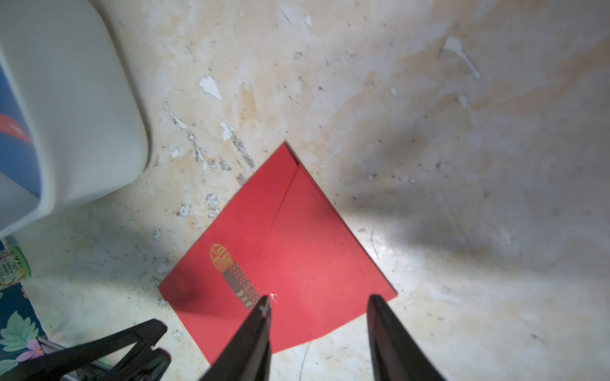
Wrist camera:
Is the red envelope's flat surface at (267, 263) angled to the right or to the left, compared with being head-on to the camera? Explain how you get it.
Normal (right, down, forward): [-0.41, 0.27, -0.87]
Result: Left

